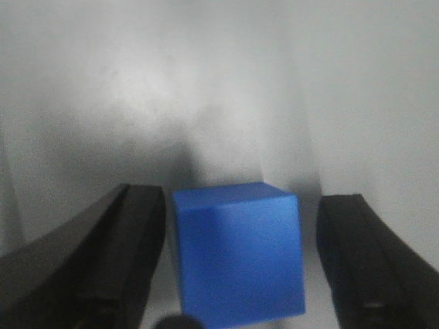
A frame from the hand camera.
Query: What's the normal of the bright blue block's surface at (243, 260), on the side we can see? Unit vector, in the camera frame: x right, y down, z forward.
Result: (0.17, 0.04, -0.98)
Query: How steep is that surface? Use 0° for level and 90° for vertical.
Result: 6°
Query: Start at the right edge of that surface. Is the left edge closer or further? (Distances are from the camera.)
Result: closer
